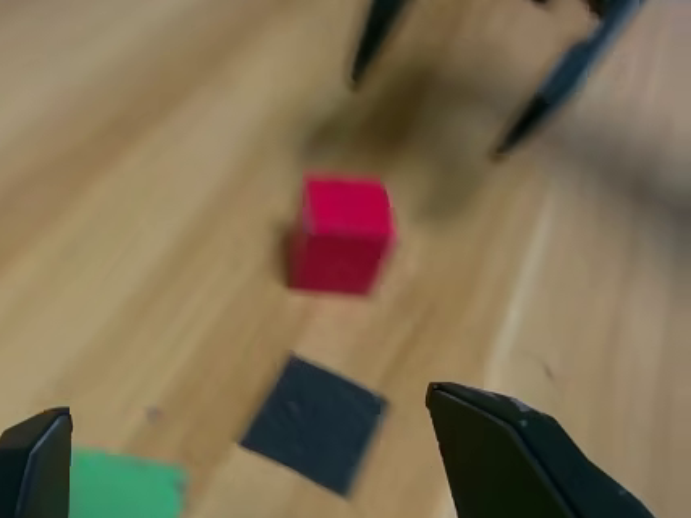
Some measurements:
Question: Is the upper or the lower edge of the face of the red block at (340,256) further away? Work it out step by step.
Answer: Normal (right, down, forward): [0.08, 0.68, -0.73]
Result: the lower edge

